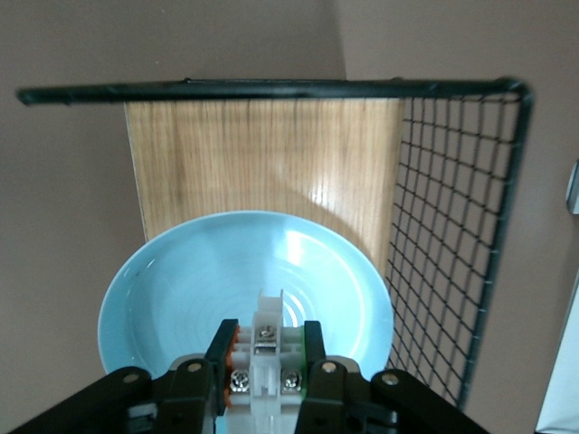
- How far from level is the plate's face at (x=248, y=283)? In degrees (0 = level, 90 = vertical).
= 1°
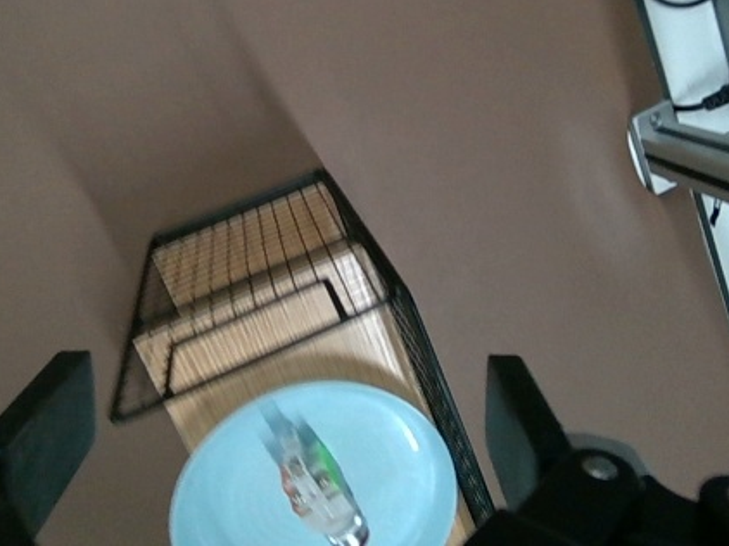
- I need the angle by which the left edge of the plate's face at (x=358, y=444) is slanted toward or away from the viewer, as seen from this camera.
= toward by 12°
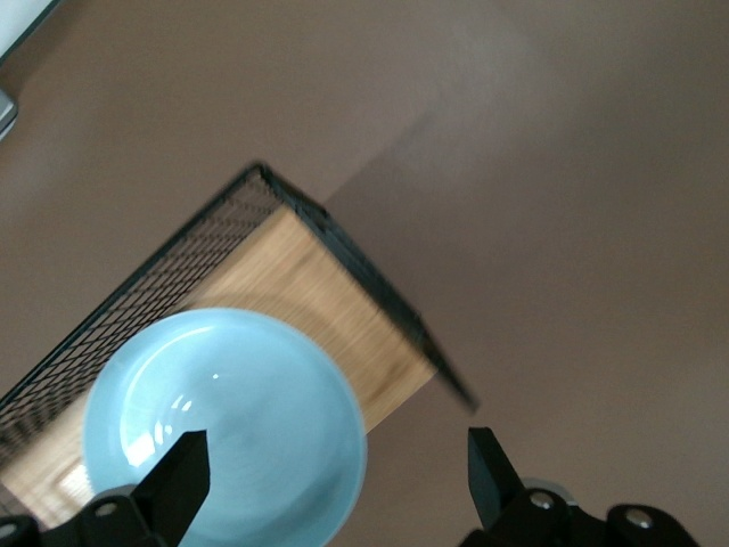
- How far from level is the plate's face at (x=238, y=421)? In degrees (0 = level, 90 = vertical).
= 1°
